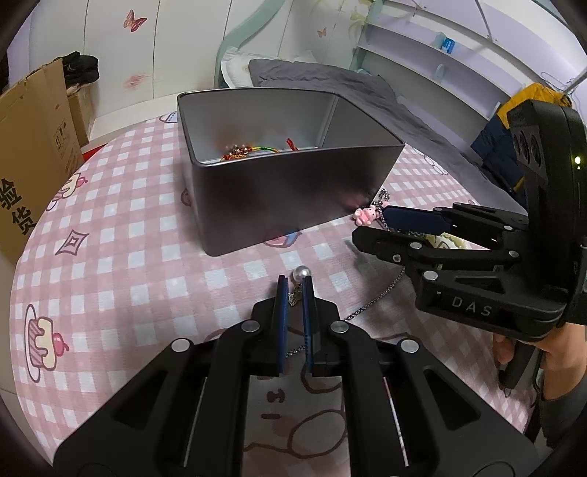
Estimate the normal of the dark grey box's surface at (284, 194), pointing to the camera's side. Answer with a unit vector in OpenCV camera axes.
x=0.47, y=0.77, z=-0.44
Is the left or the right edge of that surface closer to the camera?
Left
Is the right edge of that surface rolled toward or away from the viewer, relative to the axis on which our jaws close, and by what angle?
Away by 28°
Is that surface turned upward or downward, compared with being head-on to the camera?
Down
